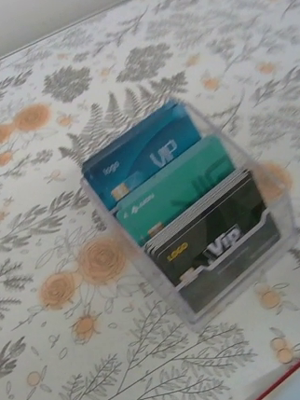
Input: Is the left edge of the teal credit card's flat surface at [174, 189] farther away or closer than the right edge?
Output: closer
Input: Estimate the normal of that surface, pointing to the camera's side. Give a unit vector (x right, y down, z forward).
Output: (0.32, 0.00, -0.95)
